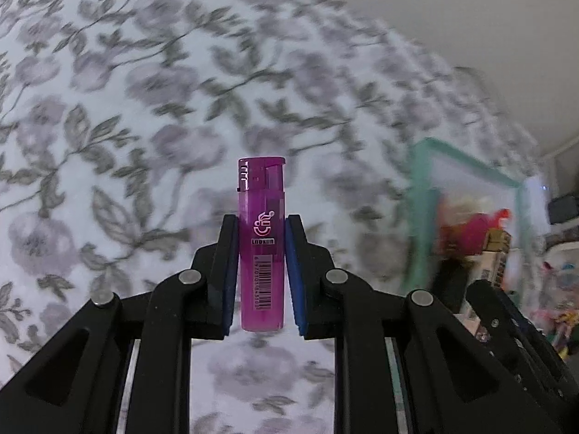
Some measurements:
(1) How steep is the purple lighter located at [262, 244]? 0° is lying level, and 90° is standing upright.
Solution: 16°
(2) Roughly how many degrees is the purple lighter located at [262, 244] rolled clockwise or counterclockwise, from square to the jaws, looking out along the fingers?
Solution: 1° CCW
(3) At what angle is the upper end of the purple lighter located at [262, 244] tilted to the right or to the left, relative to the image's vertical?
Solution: 0°
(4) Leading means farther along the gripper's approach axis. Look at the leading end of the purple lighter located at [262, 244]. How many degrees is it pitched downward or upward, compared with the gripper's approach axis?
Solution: 68° up
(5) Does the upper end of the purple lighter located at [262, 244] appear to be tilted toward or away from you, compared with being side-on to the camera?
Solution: toward
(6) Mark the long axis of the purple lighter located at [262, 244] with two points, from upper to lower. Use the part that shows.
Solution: [261, 157] and [262, 331]
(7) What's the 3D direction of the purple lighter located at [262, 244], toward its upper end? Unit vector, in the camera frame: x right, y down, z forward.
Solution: x=-0.01, y=-0.99, z=-0.11
